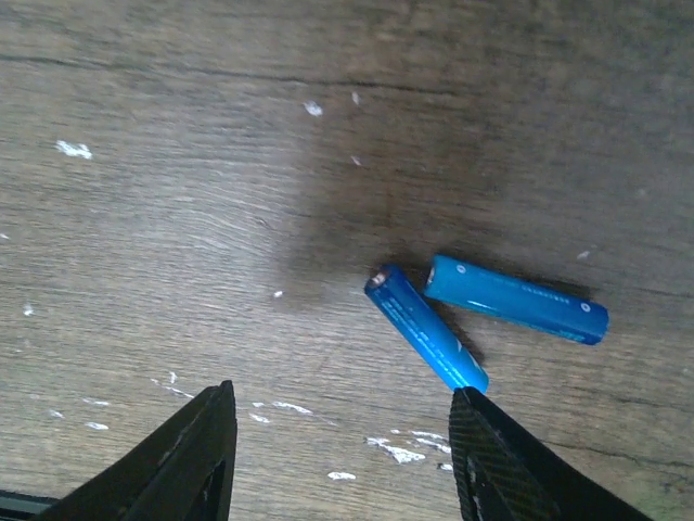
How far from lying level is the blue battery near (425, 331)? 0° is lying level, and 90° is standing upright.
0°

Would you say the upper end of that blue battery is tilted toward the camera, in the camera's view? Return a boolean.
true

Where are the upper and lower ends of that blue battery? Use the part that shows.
(375, 272) and (480, 395)

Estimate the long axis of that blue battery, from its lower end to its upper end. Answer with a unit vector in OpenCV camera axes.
x=-0.63, y=-0.72, z=-0.31

